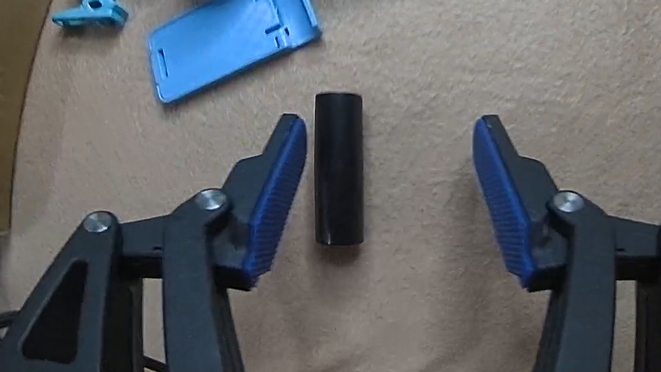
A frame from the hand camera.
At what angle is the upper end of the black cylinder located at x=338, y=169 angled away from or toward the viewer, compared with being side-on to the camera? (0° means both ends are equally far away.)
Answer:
Toward by 1 degree.
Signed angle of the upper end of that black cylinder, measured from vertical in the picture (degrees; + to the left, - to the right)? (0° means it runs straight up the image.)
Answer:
2
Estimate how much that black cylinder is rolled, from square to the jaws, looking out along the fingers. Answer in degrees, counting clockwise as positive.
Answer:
-3
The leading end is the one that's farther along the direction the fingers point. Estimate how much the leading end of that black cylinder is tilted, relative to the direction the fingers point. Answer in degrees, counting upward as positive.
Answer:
55
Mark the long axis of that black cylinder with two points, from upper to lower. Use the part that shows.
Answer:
x=336, y=92 and x=342, y=246
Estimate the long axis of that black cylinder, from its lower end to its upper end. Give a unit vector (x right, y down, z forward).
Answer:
[-0.02, -1.00, -0.06]
